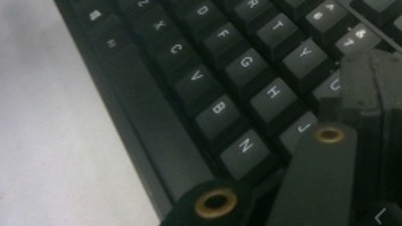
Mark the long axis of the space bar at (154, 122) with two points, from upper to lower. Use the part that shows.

(115, 52) and (192, 190)

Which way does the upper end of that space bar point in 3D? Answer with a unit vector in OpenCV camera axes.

(-0.44, -0.69, 0.58)

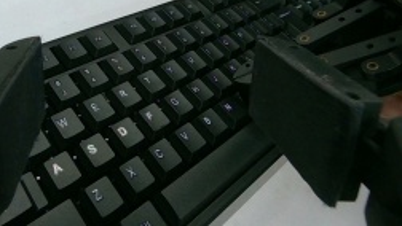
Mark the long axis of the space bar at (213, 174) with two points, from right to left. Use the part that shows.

(262, 133) and (163, 216)

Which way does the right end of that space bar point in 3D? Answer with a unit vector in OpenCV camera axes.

(0.62, -0.42, 0.66)

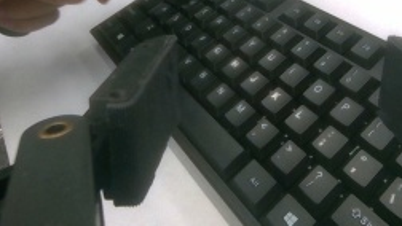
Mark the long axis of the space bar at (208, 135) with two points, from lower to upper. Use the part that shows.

(237, 169) and (179, 102)

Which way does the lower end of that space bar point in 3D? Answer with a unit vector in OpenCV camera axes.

(0.52, 0.57, -0.64)

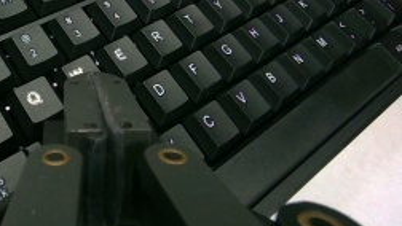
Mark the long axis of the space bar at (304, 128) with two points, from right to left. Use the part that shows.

(393, 53) and (231, 190)

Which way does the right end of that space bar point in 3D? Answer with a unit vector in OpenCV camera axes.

(0.63, -0.46, 0.62)

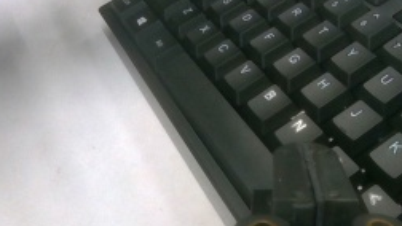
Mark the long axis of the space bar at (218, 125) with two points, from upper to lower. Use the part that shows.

(166, 54) and (267, 191)

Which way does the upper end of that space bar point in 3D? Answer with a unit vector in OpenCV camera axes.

(-0.42, -0.61, 0.67)

